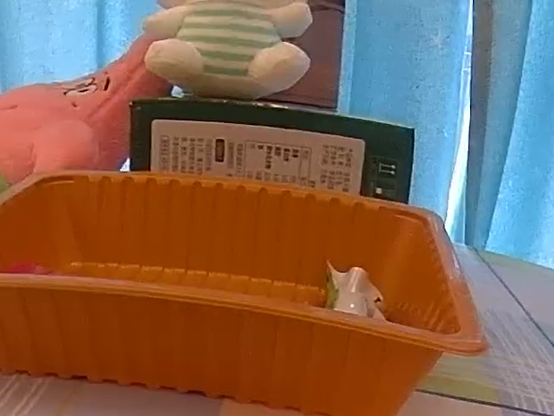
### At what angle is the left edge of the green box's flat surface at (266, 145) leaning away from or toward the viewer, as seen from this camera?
Away by 2°

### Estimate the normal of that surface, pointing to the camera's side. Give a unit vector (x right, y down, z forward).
[-0.02, 0.11, -0.99]

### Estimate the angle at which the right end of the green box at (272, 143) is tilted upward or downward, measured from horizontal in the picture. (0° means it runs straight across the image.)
Down by 8°

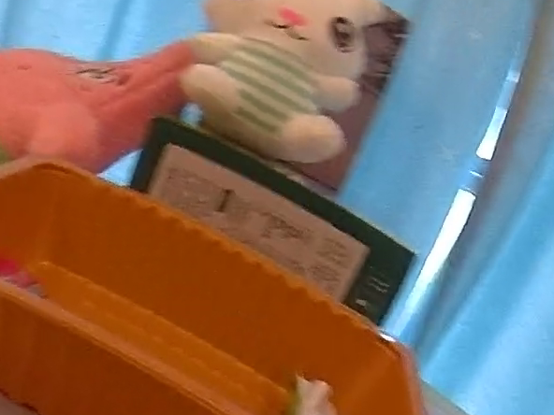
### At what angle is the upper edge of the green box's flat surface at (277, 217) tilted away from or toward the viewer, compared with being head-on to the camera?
Toward by 4°

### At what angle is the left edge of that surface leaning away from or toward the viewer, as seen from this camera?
Toward by 3°

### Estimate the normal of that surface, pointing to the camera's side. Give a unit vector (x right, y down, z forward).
[0.05, 0.06, -1.00]

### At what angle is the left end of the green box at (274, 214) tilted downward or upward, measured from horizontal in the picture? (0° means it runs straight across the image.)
Up by 30°

